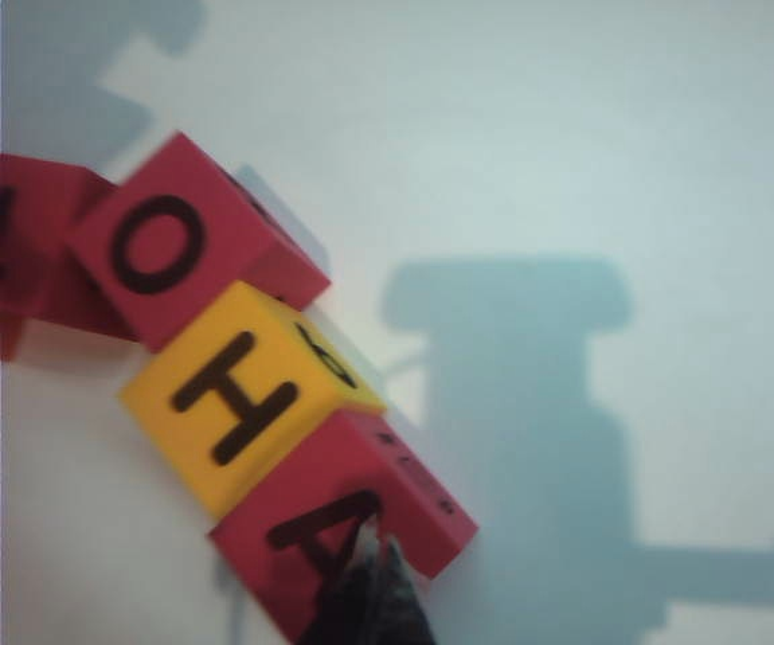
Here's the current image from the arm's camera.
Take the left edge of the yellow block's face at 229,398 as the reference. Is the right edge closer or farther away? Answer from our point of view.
closer
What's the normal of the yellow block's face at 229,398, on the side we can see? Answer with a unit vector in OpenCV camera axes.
x=-0.23, y=-0.19, z=-0.95
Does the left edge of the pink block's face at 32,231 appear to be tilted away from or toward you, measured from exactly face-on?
away
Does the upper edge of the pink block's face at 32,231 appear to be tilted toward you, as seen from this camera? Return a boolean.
false
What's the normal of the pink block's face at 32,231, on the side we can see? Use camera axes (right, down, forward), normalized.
x=-0.21, y=-0.22, z=-0.95
